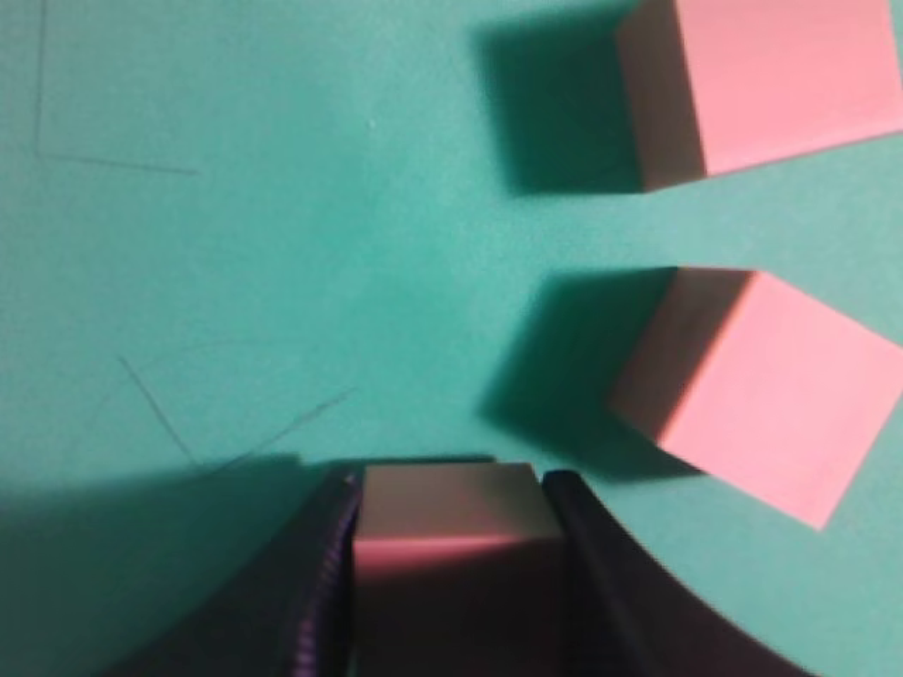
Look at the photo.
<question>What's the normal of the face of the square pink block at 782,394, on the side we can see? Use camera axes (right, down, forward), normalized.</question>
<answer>(0.03, 0.12, -0.99)</answer>
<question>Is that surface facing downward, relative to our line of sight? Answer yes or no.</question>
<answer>yes</answer>
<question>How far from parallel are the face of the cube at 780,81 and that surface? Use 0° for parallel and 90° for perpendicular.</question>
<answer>0 deg</answer>
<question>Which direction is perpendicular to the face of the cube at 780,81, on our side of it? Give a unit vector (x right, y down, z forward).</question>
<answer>(0.03, 0.12, -0.99)</answer>
